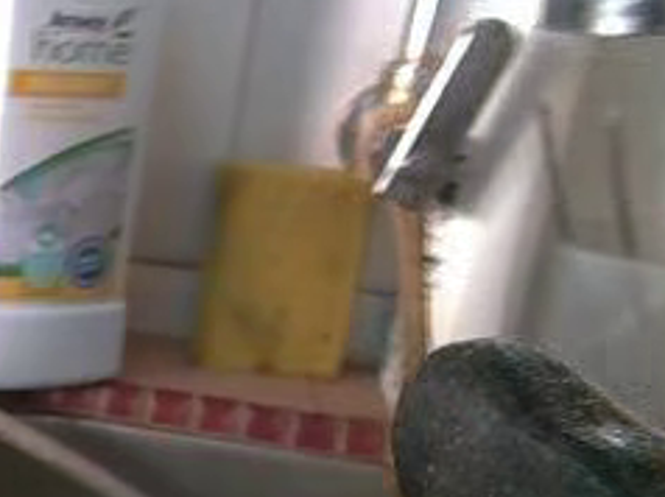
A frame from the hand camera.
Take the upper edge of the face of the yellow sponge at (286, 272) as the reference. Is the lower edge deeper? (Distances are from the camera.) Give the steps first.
Normal (right, down, forward): [0.15, 0.22, -0.96]
Result: Yes.
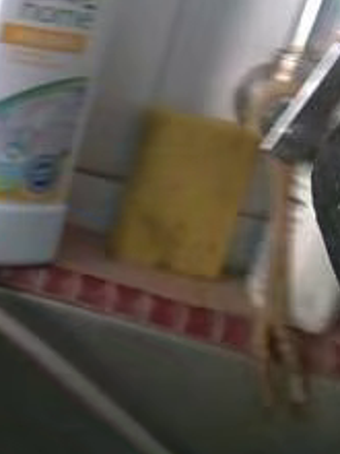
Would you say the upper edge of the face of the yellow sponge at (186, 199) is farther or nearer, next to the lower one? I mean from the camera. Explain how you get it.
Normal (right, down, forward): [0.09, 0.32, -0.94]
Result: Nearer.
